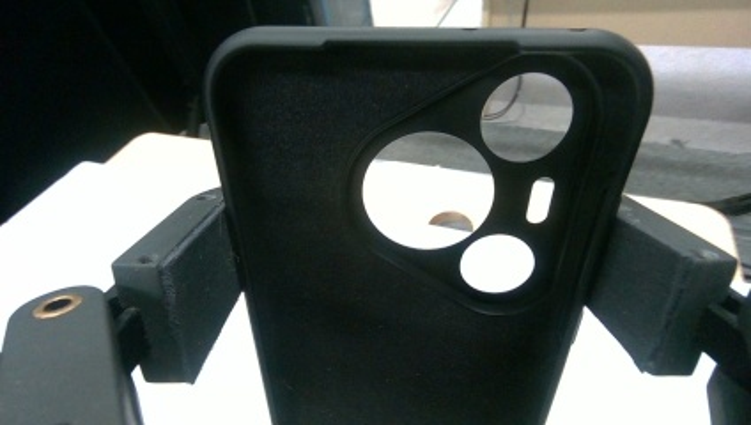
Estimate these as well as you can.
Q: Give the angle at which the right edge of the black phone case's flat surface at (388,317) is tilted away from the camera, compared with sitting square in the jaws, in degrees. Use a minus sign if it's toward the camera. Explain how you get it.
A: Normal (right, down, forward): (-0.05, 0.39, -0.92)
Line between the fingertips: (1.00, 0.01, 0.01)
Result: -3
